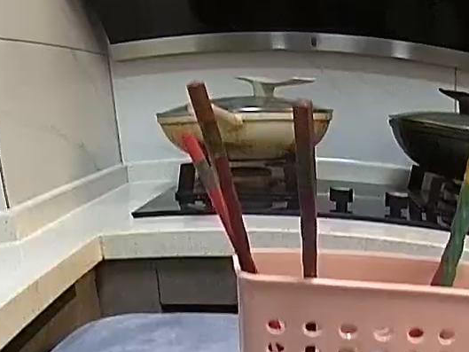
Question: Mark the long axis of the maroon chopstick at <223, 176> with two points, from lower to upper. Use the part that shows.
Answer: <249, 273> and <195, 81>

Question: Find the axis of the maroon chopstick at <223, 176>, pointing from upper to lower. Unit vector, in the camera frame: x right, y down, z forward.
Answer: [0.22, 0.94, 0.26]

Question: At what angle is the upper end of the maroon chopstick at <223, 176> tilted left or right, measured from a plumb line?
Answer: 12 degrees left

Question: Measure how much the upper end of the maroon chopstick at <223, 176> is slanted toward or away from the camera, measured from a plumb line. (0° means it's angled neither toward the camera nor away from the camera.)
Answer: 8 degrees toward the camera

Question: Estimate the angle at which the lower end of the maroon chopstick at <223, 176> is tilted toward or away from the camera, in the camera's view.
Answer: 15 degrees away from the camera

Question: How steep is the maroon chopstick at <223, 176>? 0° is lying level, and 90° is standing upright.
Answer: 76 degrees

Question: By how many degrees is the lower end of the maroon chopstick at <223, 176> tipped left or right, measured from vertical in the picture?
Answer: 16 degrees right

